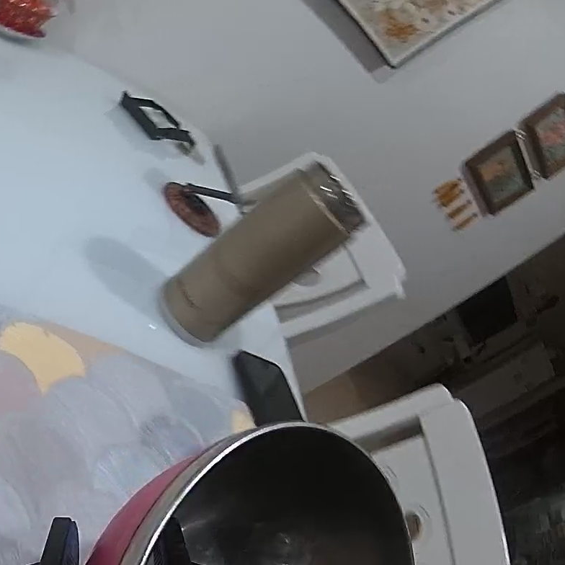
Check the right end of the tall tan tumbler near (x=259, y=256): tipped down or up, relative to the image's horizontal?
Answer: Up.
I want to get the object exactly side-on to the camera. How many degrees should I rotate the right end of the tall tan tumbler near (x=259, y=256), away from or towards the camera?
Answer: Turn it 19 deg away from the camera.
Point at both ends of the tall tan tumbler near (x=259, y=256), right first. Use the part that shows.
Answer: (x=344, y=187) and (x=173, y=328)
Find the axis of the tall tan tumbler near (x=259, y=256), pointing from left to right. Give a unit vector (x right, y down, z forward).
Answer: (0.76, -0.58, -0.31)
